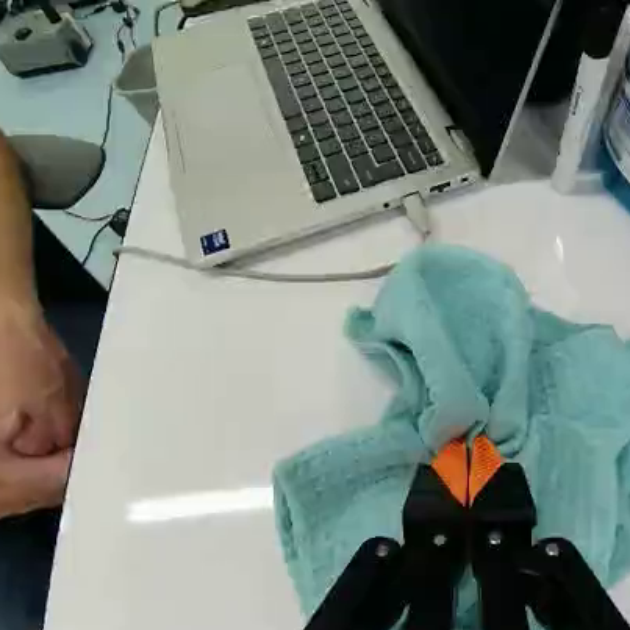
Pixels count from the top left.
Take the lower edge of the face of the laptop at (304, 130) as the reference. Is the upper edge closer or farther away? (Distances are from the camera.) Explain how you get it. Normal (right, down, forward): x=-0.34, y=-0.52, z=-0.79
Result: farther away
